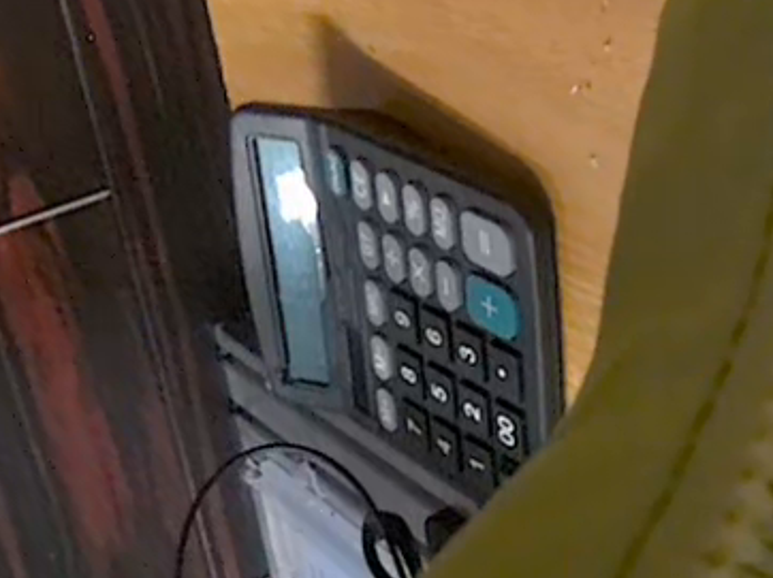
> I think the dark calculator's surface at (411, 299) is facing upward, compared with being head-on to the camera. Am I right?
Nope.
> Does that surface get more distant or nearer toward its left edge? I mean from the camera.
More distant.
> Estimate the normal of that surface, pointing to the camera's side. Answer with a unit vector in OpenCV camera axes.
x=-0.75, y=0.38, z=-0.54
